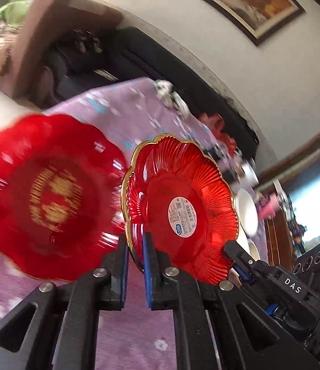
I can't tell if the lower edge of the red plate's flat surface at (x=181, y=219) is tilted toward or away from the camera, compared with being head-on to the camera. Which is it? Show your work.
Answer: Normal (right, down, forward): (0.62, -0.30, -0.73)
Result: toward
